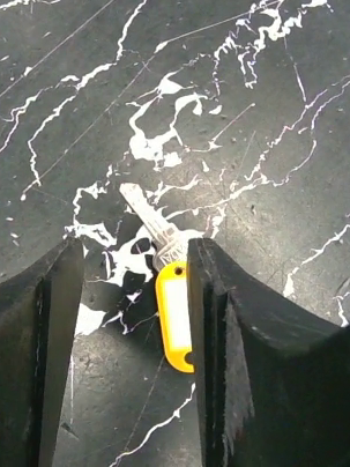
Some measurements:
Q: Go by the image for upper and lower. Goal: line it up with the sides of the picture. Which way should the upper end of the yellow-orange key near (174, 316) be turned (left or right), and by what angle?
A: Turn it right by 4 deg
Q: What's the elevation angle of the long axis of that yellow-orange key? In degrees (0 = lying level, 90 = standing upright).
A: 2 deg
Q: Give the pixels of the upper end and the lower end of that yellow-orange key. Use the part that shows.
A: (170, 262) and (178, 373)
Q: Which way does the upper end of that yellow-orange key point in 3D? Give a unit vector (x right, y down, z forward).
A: x=-0.07, y=-1.00, z=-0.06
